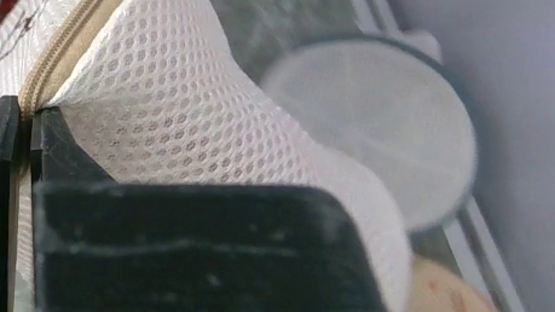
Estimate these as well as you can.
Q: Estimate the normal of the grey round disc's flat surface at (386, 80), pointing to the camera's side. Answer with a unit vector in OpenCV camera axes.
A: (0.04, -0.05, -1.00)
